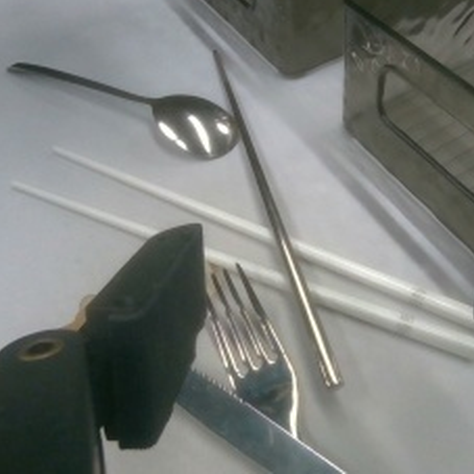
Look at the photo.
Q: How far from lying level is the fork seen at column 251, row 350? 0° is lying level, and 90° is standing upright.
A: 2 degrees
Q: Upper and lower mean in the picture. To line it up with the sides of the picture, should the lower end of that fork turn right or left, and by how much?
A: turn it left by 25 degrees
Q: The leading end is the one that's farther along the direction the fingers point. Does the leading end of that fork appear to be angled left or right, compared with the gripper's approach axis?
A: left
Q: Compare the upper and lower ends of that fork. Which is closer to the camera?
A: lower
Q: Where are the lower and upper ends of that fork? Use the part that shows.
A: column 293, row 437 and column 213, row 268
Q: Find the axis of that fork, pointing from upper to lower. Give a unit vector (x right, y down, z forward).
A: [0.38, 0.71, -0.59]
